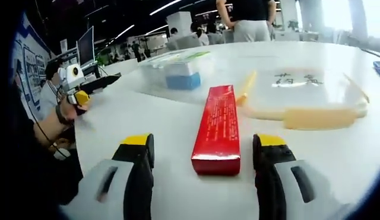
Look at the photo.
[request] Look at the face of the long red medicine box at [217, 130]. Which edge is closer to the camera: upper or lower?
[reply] lower
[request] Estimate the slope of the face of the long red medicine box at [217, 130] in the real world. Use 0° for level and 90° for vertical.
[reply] 1°
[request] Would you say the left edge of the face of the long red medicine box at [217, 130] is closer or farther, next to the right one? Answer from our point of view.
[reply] farther
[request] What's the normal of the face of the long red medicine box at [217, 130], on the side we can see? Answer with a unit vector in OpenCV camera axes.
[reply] x=-0.21, y=-0.82, z=-0.53
